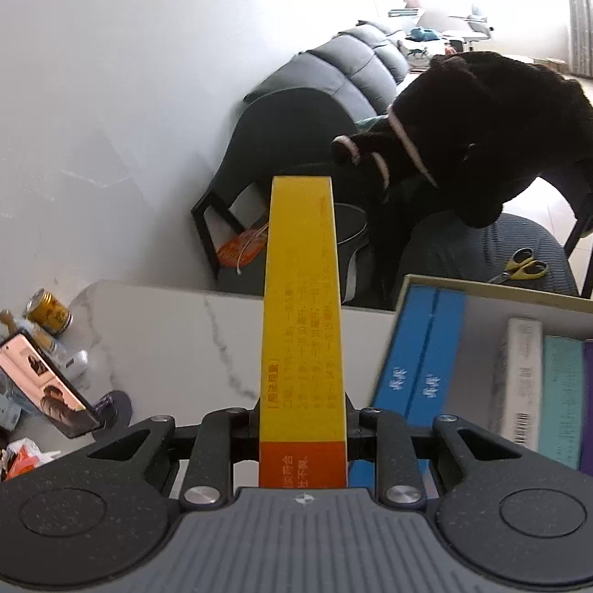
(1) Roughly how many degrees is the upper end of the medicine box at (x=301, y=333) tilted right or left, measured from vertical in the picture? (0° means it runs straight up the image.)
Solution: 1° left
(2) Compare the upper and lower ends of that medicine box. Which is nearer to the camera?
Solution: the lower end
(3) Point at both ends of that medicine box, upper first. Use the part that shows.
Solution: (x=299, y=176) and (x=303, y=489)
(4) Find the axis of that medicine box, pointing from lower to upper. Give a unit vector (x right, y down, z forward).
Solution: x=-0.01, y=-0.92, z=0.40
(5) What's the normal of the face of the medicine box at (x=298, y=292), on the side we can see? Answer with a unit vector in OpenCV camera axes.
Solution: x=-0.04, y=-0.42, z=-0.91
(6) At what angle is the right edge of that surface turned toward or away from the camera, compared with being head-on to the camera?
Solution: 2° toward the camera
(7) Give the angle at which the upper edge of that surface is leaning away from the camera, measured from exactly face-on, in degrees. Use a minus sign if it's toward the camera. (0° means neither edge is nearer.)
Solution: 25
